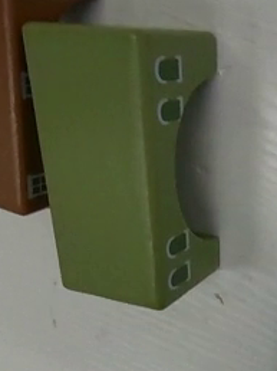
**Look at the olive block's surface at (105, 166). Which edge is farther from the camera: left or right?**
The left edge.

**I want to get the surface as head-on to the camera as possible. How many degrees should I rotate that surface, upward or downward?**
Turn it upward by 13°.

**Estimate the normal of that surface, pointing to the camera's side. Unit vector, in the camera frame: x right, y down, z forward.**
x=-0.59, y=0.20, z=-0.78

